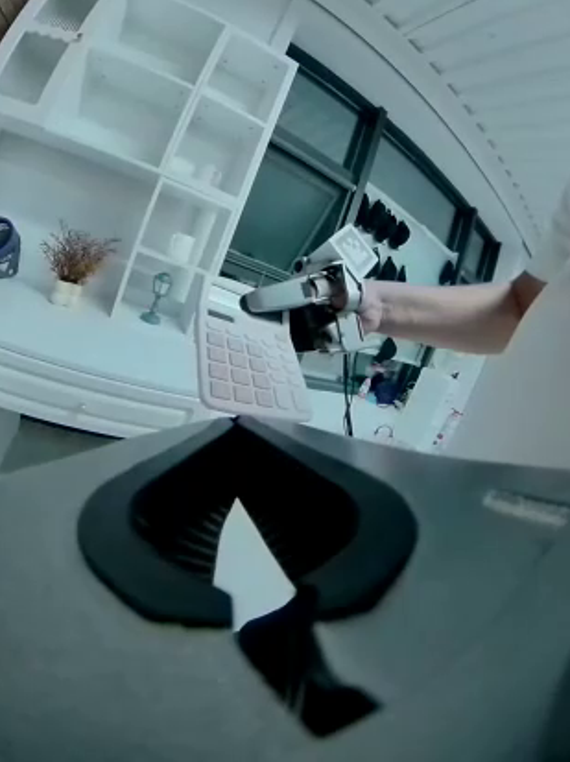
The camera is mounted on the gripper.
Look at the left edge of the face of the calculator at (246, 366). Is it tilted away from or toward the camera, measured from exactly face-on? Toward the camera.
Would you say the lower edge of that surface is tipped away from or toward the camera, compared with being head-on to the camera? Toward the camera.
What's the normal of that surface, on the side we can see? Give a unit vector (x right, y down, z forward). x=0.61, y=-0.45, z=-0.65
